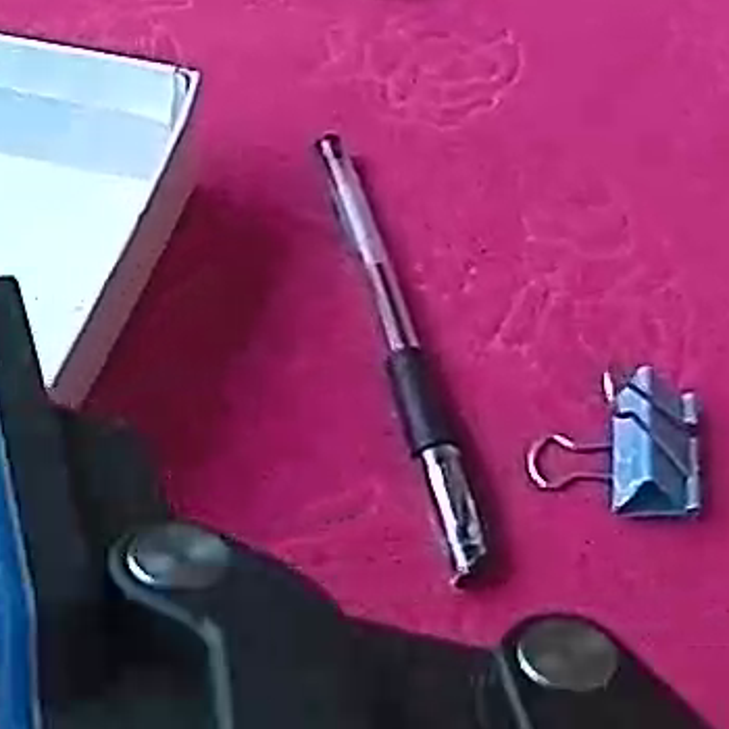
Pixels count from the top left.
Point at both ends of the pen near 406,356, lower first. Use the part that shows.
478,580 and 325,134
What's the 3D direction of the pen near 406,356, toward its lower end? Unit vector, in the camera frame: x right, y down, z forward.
x=0.25, y=0.75, z=-0.61
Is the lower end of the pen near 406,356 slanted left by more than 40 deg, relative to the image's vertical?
No.
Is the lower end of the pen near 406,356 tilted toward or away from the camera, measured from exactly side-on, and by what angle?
Toward by 39 deg.
